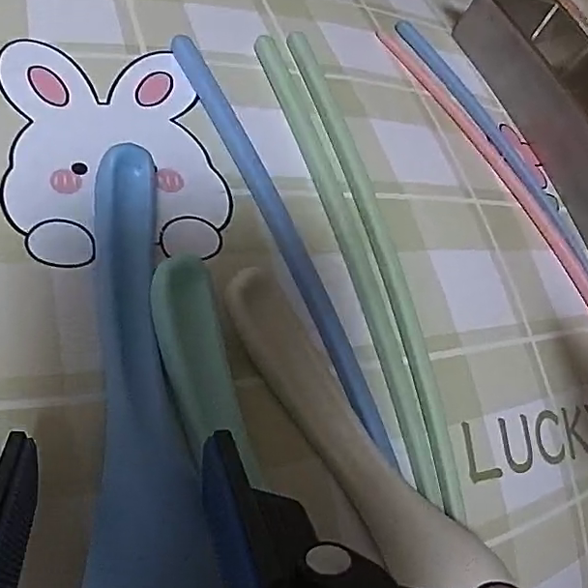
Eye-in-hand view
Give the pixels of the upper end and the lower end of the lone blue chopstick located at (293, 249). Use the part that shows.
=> (177, 36) and (389, 471)
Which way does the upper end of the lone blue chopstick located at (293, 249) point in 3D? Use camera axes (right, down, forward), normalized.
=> x=-0.41, y=-0.88, z=0.26
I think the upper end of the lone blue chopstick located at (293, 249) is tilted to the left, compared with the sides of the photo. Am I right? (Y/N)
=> Y
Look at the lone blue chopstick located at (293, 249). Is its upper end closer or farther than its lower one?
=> farther
